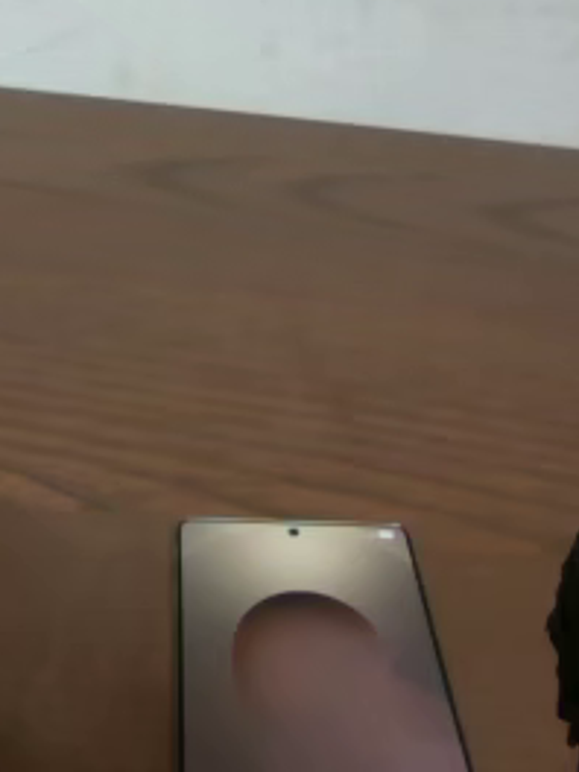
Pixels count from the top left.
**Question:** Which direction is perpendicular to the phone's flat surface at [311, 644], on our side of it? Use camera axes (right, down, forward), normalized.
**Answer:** (0.15, -0.75, -0.64)

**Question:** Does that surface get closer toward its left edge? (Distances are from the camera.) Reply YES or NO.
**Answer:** YES

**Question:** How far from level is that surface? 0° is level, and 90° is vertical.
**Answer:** 1 degree

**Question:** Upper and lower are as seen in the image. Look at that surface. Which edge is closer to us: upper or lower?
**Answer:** the lower edge

